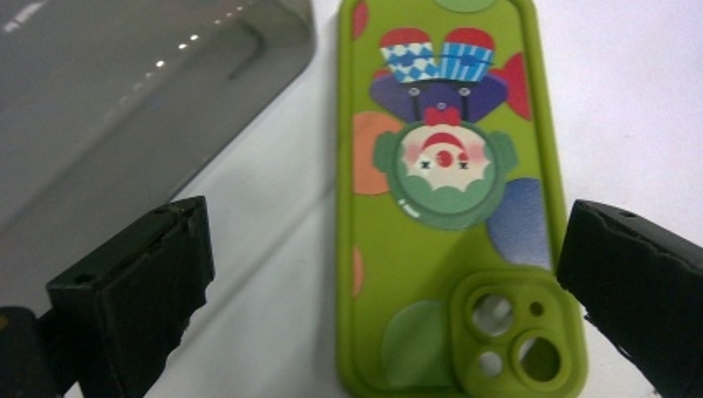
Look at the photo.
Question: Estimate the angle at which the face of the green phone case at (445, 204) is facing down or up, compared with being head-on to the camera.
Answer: 14 deg up.

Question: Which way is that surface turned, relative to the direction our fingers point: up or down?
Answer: Up.

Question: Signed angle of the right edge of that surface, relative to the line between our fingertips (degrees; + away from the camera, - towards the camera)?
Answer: -1

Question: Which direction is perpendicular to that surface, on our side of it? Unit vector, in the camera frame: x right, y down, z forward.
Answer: [-0.02, -0.25, -0.97]

